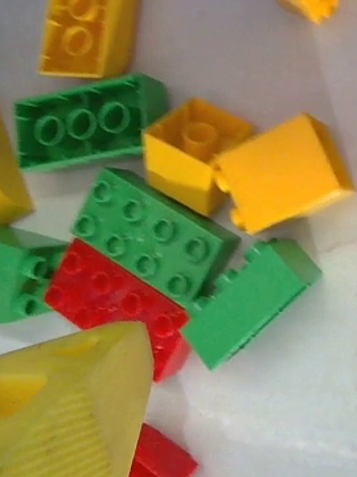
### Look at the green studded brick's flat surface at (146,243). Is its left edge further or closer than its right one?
Further.

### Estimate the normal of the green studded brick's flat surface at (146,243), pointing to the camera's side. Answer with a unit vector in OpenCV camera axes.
(-0.48, 0.04, -0.88)

